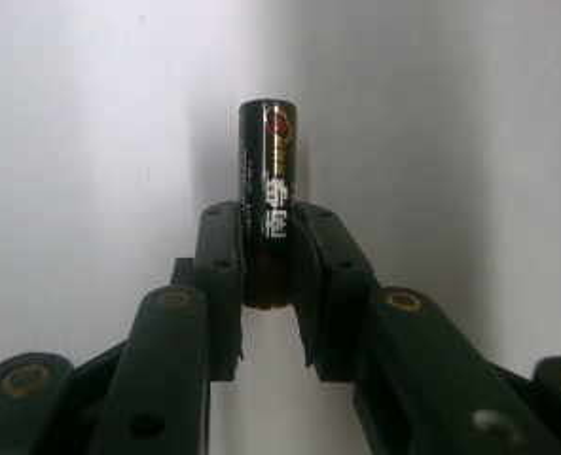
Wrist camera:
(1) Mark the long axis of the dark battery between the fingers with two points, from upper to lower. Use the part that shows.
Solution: (264,99) and (268,308)
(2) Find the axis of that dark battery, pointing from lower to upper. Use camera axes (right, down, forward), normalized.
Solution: (-0.02, -1.00, -0.09)
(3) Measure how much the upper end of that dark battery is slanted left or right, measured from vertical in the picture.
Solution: Left by 1 degree.
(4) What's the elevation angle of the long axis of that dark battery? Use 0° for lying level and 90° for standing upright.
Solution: 0 degrees.
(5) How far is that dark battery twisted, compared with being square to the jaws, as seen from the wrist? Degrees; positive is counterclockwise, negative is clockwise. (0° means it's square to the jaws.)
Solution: 2
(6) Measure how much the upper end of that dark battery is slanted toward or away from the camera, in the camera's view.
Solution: Toward by 2 degrees.
